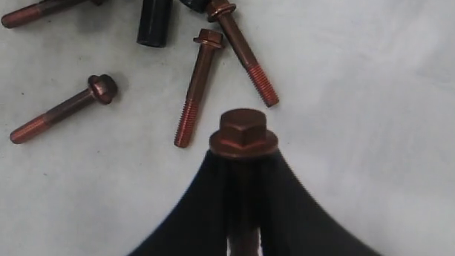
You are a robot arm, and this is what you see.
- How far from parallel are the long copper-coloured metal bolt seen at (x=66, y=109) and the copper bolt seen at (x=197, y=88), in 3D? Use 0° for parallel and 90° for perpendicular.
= 46 degrees
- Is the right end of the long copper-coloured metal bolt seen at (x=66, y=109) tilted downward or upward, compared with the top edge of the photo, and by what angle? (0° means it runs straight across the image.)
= Up by 31 degrees
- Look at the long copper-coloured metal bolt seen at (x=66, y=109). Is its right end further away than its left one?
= No
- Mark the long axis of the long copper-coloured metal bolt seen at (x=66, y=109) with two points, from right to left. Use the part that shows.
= (x=114, y=80) and (x=12, y=141)
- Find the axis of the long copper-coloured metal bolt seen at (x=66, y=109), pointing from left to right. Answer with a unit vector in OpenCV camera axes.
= x=0.85, y=-0.46, z=-0.25
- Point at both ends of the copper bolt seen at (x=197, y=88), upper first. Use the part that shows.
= (x=212, y=30) and (x=180, y=147)
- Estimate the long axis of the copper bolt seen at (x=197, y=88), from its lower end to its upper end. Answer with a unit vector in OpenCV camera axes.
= x=0.26, y=-0.96, z=-0.14
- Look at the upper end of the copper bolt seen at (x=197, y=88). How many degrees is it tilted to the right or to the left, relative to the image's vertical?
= Right by 15 degrees
